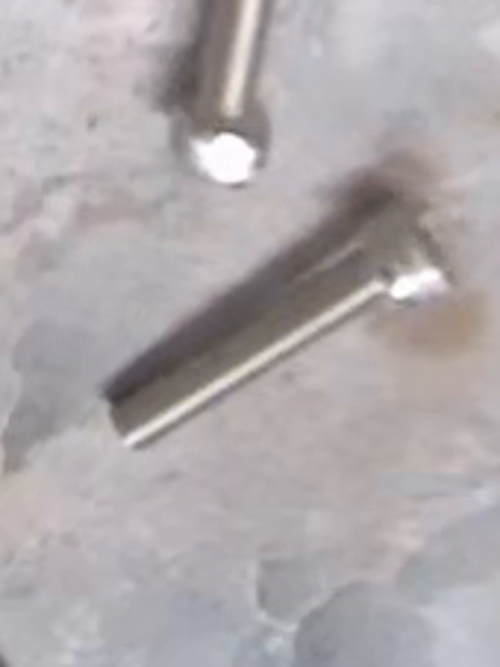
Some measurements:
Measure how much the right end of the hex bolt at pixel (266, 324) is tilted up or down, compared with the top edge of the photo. 32 degrees up.
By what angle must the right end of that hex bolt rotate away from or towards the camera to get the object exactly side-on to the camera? Turn it 9 degrees away from the camera.
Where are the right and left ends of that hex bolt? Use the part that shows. (425, 223) and (110, 423)
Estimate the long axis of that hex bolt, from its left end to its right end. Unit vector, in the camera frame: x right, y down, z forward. (0.83, -0.53, -0.16)
